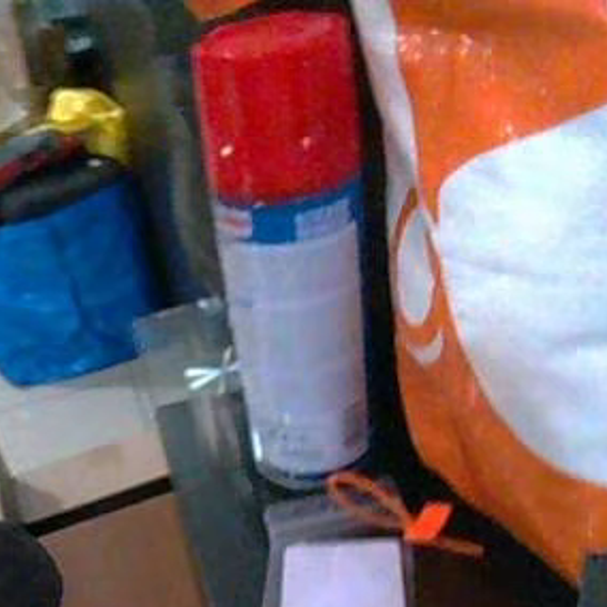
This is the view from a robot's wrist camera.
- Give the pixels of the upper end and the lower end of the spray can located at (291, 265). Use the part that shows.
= (264, 15) and (314, 486)
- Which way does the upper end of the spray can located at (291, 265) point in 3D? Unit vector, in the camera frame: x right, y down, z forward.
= [-0.09, -0.88, -0.47]
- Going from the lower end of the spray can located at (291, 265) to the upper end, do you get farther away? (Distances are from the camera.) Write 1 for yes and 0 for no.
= 0
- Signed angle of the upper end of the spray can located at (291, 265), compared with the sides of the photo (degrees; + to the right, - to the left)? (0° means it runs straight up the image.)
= -6
